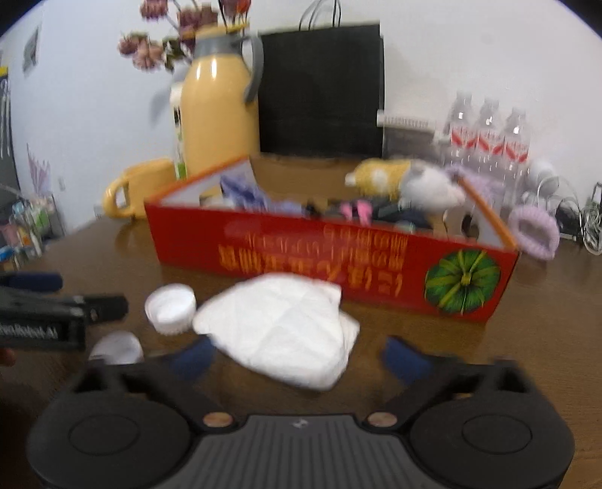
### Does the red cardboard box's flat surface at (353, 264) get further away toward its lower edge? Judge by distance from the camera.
yes

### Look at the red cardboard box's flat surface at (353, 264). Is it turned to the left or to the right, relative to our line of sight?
left

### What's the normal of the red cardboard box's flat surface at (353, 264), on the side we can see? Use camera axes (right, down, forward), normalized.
[-0.30, 0.48, -0.82]

